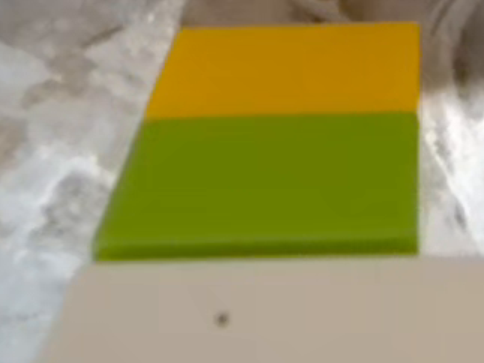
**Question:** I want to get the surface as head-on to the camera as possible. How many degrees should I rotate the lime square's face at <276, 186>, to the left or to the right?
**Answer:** turn it 4° to the right

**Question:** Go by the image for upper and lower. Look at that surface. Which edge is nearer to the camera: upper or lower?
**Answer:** the lower edge

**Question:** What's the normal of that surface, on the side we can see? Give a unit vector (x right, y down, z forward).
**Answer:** (-0.07, -0.73, -0.68)

